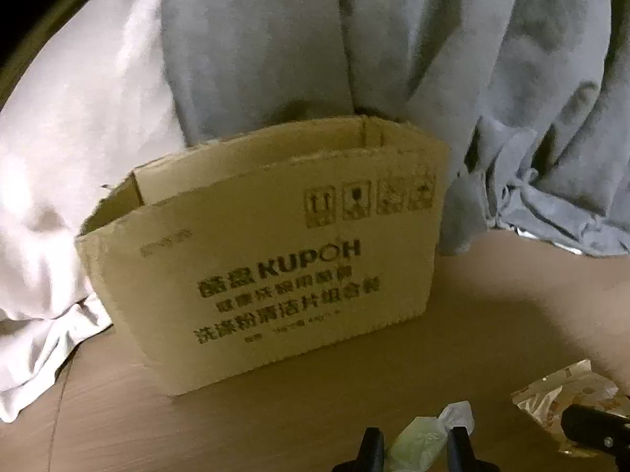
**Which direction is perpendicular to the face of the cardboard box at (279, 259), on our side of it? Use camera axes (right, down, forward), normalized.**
[0.24, 0.46, -0.85]

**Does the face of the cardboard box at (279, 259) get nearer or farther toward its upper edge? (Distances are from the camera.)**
Nearer

